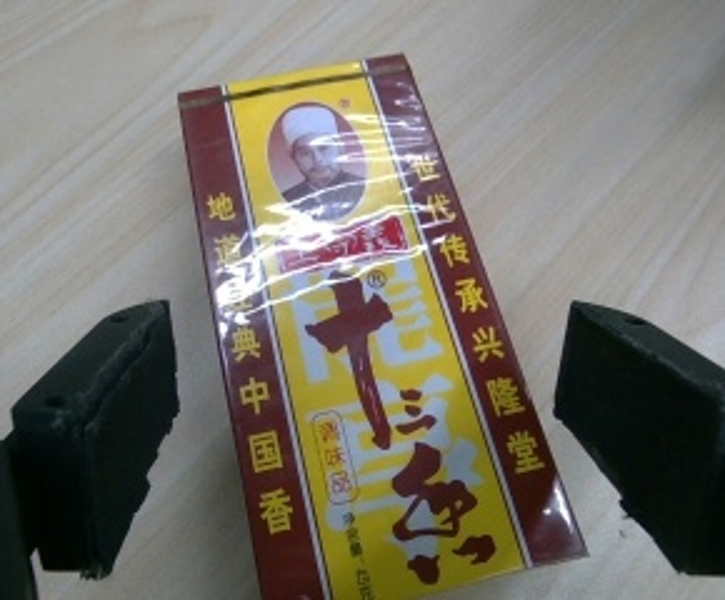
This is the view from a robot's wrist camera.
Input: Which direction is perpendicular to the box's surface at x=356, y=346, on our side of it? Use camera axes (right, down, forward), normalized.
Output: x=0.07, y=-0.37, z=-0.93
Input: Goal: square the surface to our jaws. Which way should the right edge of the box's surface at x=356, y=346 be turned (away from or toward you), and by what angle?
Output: 0 deg
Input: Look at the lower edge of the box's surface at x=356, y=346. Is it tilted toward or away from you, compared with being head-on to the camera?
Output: toward
